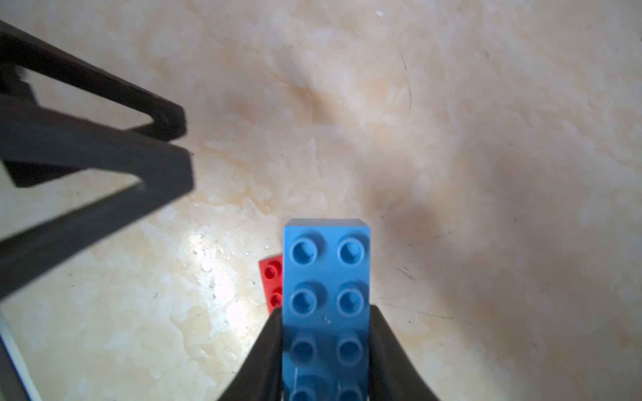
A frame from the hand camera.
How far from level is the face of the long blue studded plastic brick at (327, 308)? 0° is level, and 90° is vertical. 2 degrees.
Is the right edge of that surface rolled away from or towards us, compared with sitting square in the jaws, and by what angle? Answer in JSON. {"direction": "none", "degrees": 0}
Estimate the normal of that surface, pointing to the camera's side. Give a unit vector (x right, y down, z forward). x=-0.02, y=-0.12, z=-0.99
